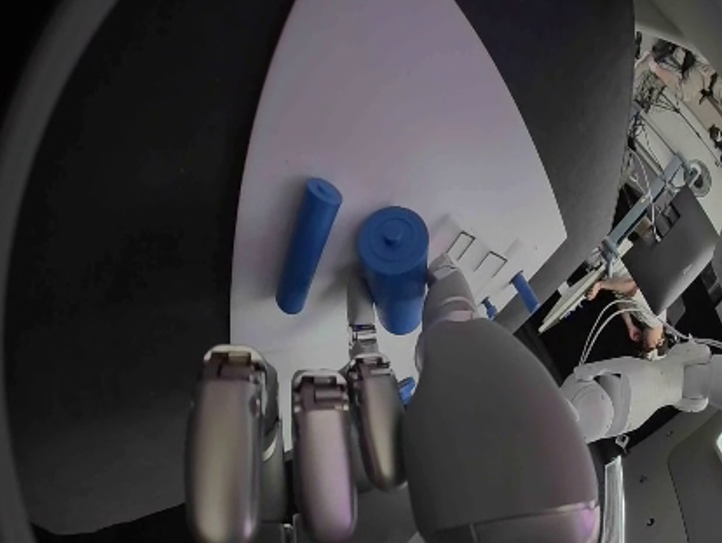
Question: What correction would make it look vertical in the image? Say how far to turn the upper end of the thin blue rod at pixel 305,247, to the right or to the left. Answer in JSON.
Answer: {"turn": "left", "degrees": 17}

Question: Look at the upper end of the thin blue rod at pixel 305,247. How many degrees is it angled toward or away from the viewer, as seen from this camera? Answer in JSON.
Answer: {"direction": "toward", "degrees": 35}

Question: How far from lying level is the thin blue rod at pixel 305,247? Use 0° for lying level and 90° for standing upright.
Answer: 0°

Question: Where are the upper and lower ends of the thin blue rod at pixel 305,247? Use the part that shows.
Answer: 327,181 and 286,313

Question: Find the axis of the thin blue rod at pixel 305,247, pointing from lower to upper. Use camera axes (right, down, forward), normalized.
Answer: (0.44, -0.73, -0.52)

